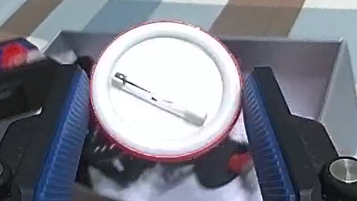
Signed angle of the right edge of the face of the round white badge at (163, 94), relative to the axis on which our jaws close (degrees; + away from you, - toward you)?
4
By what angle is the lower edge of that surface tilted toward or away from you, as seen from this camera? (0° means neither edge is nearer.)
Toward by 19°
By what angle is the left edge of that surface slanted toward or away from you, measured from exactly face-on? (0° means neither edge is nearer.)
Toward by 3°
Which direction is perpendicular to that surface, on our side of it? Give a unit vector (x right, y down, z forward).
[0.08, -0.31, -0.95]
